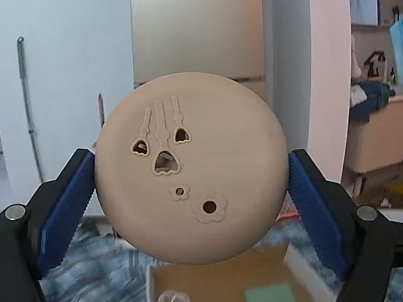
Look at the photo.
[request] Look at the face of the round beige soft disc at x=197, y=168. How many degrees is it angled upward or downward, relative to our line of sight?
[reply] Up by 13 degrees
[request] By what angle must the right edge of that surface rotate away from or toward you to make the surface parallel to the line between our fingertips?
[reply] Turn it away from me by 3 degrees
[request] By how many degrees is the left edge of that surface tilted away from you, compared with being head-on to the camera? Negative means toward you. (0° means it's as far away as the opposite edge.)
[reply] 1
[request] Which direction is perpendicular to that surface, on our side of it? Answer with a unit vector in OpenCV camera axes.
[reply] (0.00, -0.28, -0.96)
